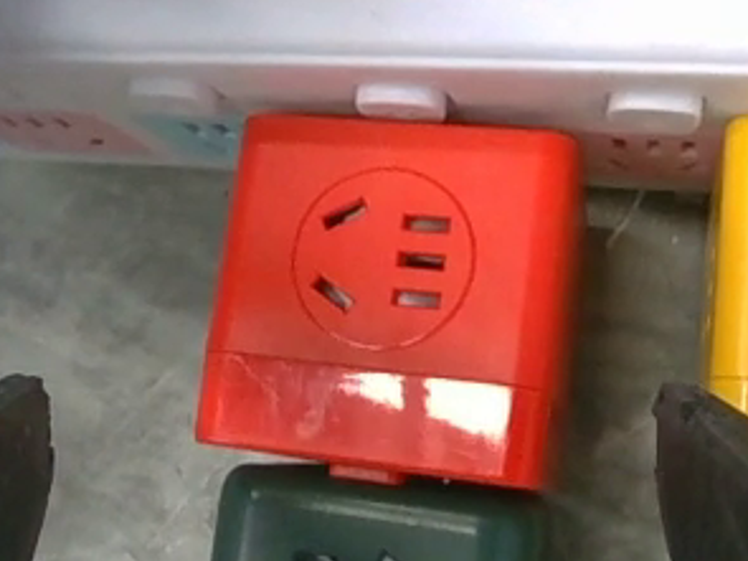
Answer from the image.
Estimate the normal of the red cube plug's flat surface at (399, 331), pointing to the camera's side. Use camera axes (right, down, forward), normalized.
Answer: x=-0.23, y=-0.12, z=-0.97
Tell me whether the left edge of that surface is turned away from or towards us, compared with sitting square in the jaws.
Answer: away
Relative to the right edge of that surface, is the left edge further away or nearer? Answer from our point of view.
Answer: further away
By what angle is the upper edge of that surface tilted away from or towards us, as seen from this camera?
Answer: away by 5°
